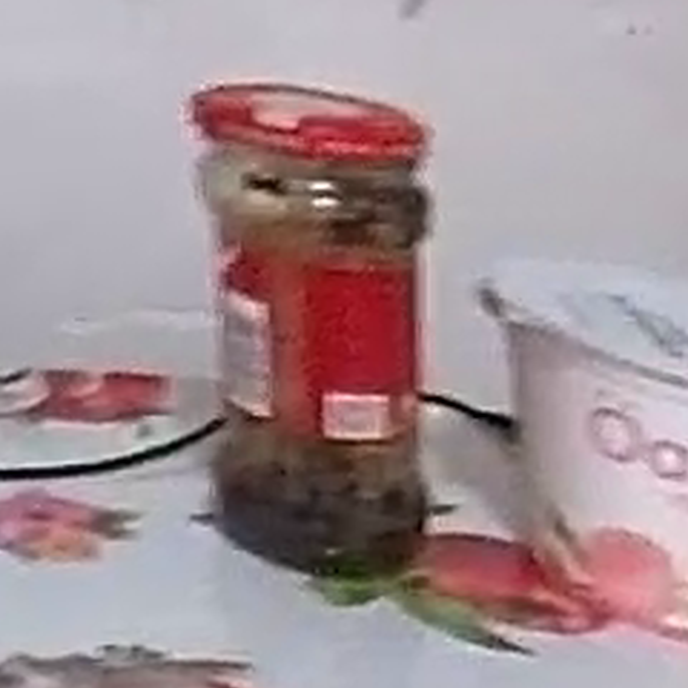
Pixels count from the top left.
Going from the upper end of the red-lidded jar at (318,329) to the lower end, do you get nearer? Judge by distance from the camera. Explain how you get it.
Ends: lower (330,576); upper (289,84)
Axis, upper to lower (right, down, forward): (-0.02, 0.96, 0.28)
Result: no

